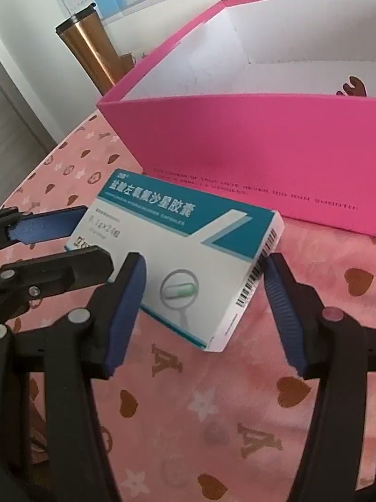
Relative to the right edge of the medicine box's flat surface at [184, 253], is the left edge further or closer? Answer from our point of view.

further

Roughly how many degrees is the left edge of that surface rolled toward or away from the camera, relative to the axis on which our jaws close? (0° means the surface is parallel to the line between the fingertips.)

away from the camera by 24 deg

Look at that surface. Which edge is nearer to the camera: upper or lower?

the lower edge

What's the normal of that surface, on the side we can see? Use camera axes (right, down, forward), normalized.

x=-0.45, y=-0.34, z=-0.83

